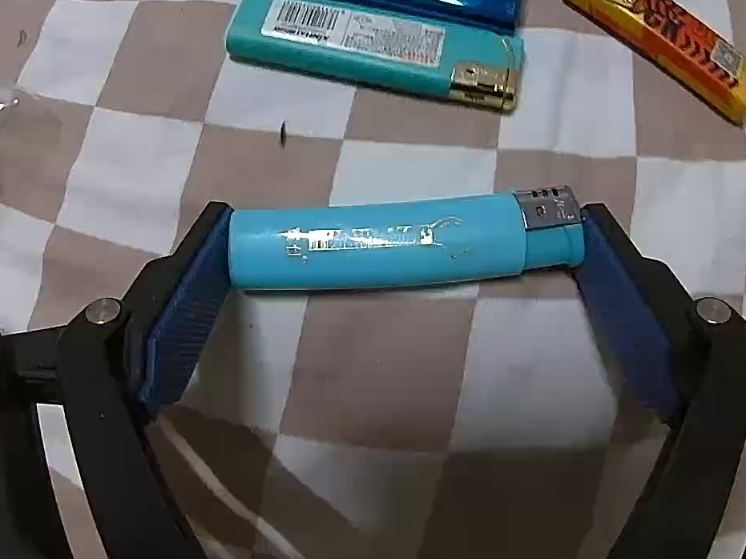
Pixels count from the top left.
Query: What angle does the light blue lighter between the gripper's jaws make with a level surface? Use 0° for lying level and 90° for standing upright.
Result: 0°.
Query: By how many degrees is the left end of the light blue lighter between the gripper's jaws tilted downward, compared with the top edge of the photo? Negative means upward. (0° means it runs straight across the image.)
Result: 5
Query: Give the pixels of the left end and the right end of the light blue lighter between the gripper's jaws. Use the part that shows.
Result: 228,255 and 582,222
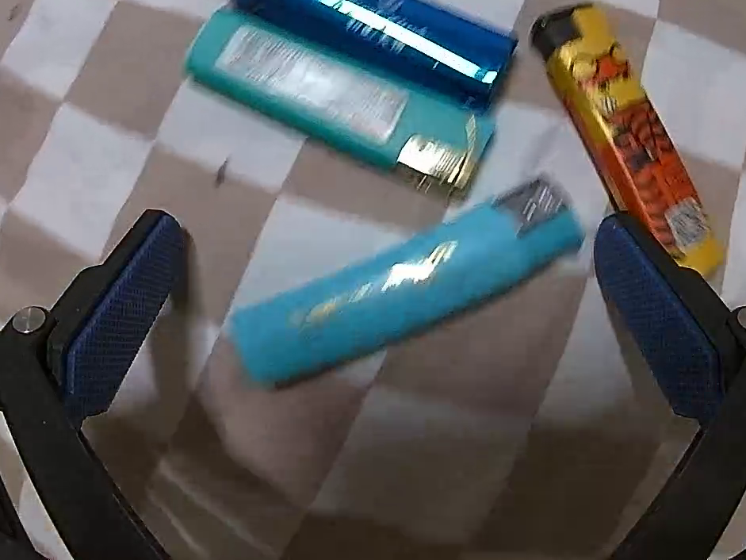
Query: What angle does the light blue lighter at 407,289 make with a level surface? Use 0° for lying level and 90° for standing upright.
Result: 0°.
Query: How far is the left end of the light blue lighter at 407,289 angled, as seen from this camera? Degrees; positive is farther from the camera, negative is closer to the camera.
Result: 2
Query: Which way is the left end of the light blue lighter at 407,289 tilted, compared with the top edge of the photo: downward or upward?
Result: Downward.
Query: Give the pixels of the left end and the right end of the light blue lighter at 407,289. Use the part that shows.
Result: 239,357 and 568,203
